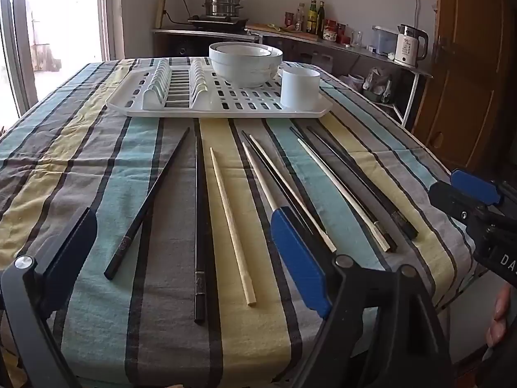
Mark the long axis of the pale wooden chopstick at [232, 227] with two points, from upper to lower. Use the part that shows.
[210, 147] and [252, 305]
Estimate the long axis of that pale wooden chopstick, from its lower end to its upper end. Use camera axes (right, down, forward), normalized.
(-0.29, -0.67, 0.69)
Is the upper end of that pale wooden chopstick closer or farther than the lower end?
Farther.
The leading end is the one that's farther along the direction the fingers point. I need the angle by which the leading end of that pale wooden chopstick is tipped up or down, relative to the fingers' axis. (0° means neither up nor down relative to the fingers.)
Up by 15°.
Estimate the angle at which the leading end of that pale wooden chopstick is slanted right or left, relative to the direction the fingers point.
Left by 3°.
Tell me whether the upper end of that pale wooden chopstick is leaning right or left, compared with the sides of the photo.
Left.
